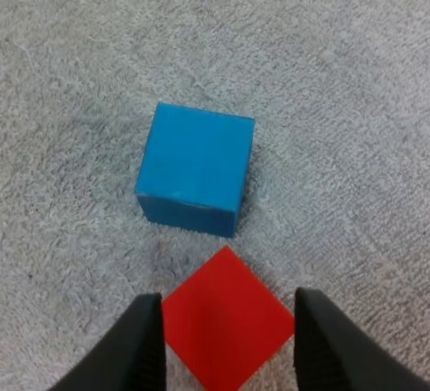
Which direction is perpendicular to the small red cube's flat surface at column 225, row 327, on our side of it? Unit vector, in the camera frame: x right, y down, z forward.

(-0.05, -0.39, -0.92)

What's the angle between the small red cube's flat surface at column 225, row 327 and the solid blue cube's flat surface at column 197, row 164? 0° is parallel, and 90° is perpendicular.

6 degrees.

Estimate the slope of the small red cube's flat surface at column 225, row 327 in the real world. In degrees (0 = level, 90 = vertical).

6 degrees.

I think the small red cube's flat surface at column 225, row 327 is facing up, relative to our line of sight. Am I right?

Yes.

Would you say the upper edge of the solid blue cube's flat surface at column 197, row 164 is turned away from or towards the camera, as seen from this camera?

Away.

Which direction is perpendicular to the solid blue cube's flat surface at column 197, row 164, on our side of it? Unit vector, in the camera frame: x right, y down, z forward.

(0.01, -0.30, -0.95)

